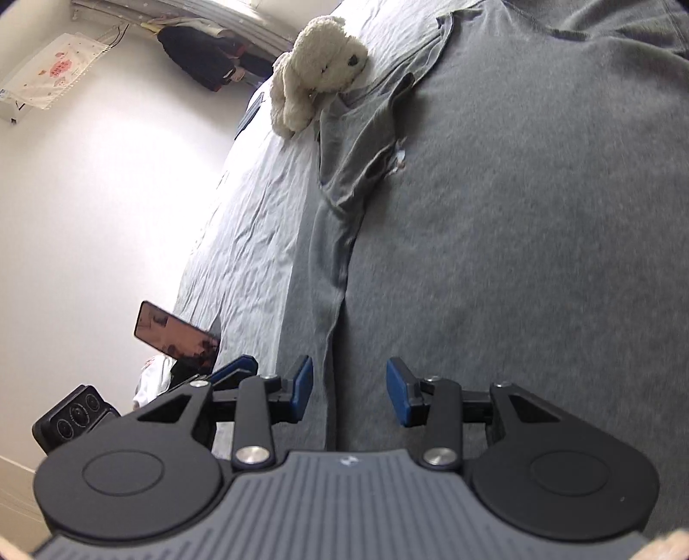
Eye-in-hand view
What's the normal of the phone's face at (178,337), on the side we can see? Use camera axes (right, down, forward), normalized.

x=0.09, y=0.09, z=-0.99

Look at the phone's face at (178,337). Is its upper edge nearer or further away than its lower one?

nearer

